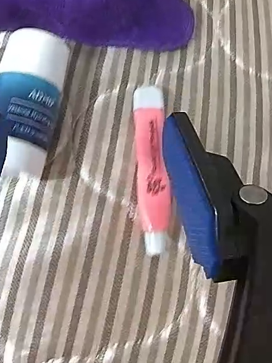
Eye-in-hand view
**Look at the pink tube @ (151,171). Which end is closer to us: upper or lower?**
Lower

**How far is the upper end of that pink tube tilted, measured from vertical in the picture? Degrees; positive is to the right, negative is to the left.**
-3

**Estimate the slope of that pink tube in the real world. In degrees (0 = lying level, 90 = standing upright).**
4 degrees

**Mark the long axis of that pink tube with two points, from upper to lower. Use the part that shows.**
(145,85) and (155,255)

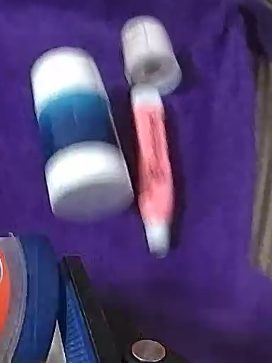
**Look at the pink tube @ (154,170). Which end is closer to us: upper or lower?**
Lower

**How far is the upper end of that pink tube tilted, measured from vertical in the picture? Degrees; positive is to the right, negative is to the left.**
-3

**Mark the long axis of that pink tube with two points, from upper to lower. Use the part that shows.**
(147,85) and (157,256)

